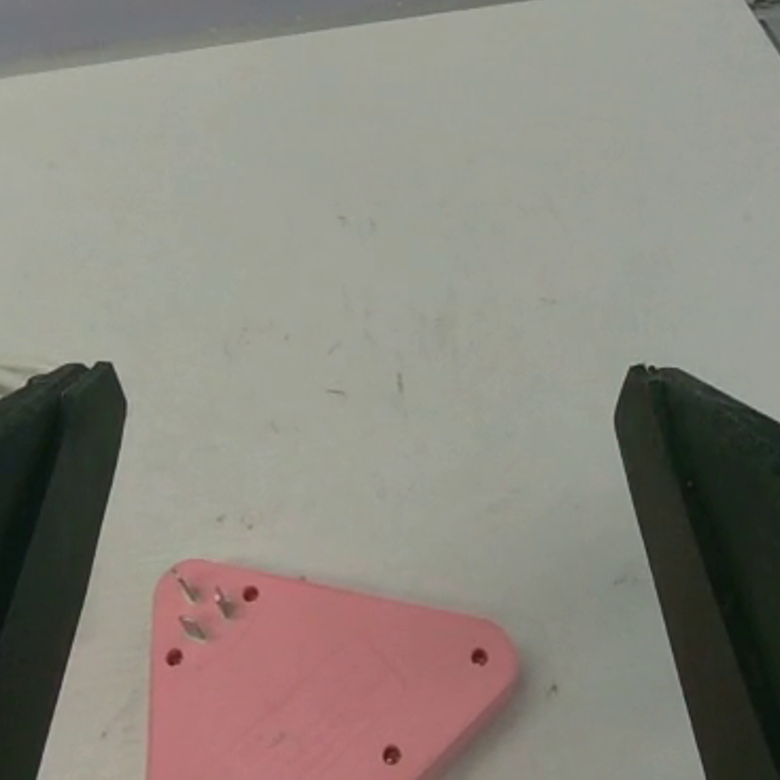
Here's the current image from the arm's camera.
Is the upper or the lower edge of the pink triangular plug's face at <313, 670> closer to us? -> lower
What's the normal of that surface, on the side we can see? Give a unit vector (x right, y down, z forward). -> x=-0.05, y=-0.52, z=-0.85
